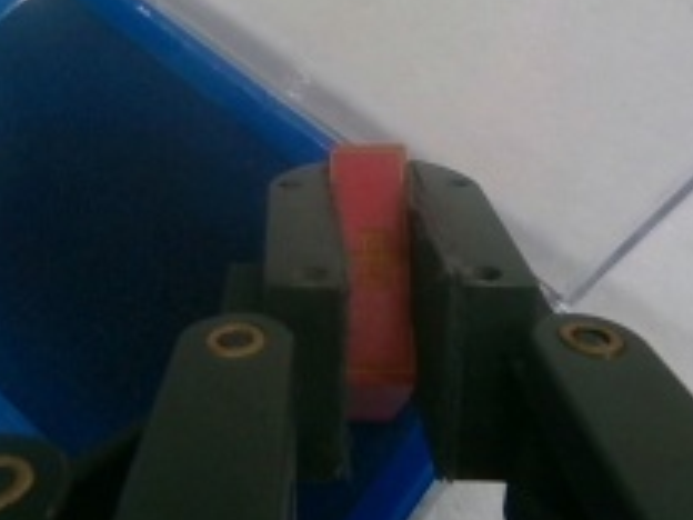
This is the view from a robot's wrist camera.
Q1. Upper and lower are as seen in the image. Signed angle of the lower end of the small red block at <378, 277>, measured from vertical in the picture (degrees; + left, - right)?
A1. -4

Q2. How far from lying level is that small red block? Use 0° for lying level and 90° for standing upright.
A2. 7 deg

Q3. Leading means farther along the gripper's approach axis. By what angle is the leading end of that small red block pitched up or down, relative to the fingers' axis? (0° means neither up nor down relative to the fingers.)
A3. up by 43 deg

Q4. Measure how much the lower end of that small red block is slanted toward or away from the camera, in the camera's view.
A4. toward the camera by 23 deg

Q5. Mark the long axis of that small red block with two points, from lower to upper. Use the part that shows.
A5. <388, 418> and <368, 143>

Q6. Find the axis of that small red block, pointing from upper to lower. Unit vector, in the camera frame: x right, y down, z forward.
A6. x=0.05, y=0.92, z=-0.40

